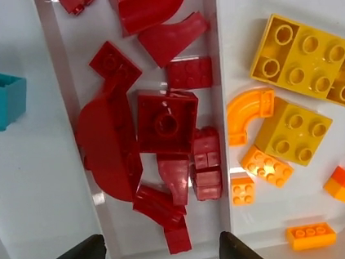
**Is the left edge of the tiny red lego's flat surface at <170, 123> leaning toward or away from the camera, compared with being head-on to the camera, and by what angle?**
toward by 4 degrees

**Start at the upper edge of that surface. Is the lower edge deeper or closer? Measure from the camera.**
deeper

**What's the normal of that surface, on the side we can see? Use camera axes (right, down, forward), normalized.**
[0.07, 0.24, -0.97]

